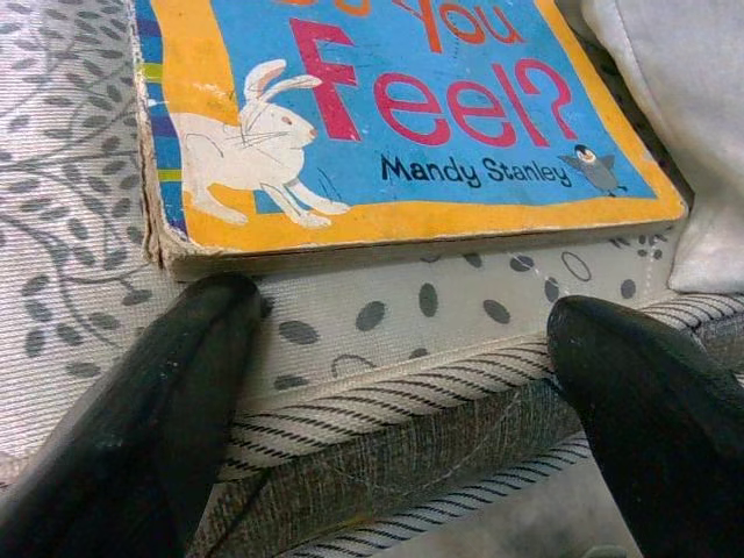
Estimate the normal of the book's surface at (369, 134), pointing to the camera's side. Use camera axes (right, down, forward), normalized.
x=0.35, y=-0.44, z=-0.82

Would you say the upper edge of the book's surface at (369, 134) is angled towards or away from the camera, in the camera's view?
Away.

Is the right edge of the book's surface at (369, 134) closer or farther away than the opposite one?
Farther away.

